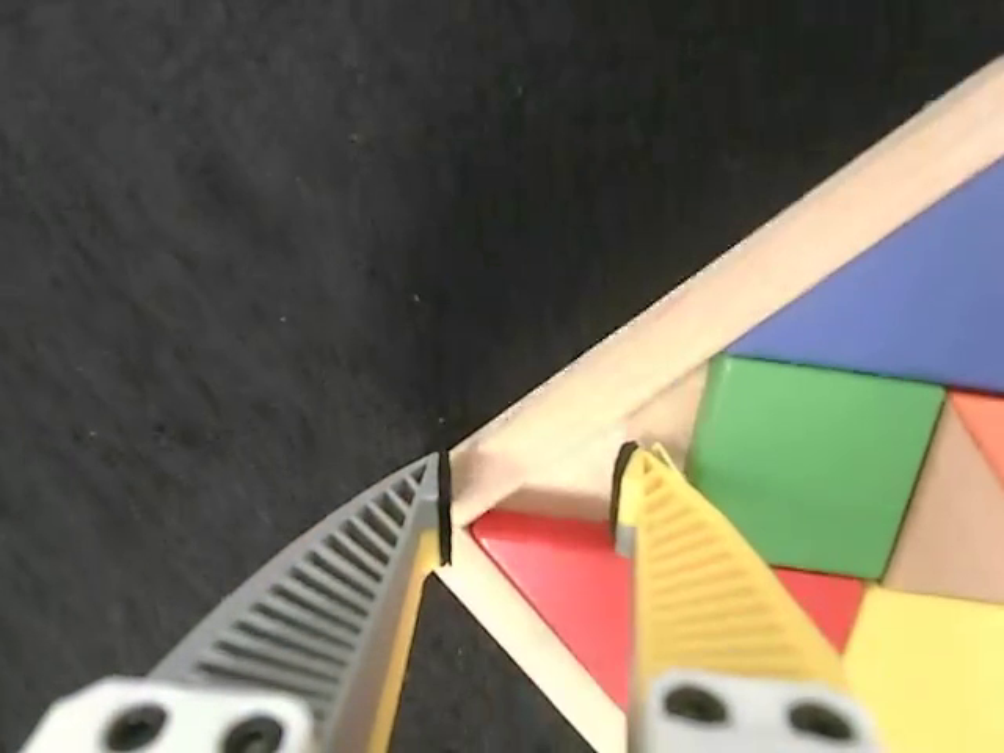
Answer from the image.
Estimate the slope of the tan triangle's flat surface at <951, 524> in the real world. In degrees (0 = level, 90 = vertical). 1 deg.
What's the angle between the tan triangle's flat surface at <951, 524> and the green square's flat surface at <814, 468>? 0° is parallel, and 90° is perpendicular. 1 deg.
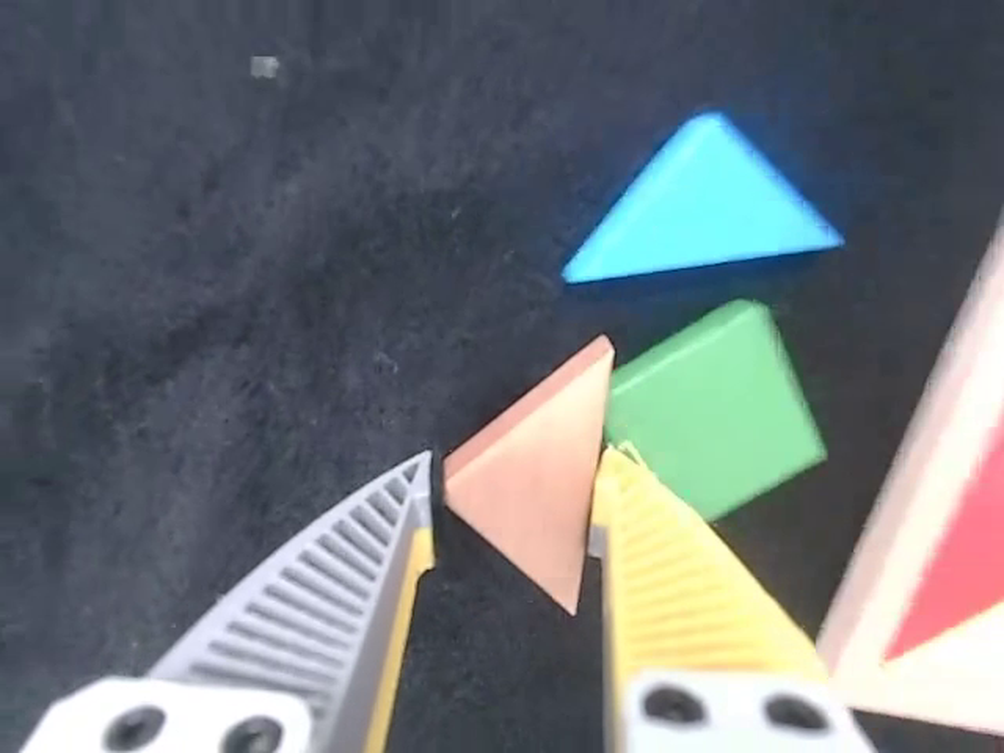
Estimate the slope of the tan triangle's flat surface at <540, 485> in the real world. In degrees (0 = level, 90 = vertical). 5 deg.
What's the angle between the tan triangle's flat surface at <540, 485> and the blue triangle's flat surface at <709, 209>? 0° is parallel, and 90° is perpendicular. 4 deg.
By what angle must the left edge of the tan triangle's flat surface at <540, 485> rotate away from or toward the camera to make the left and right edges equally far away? Turn it 13 deg away from the camera.
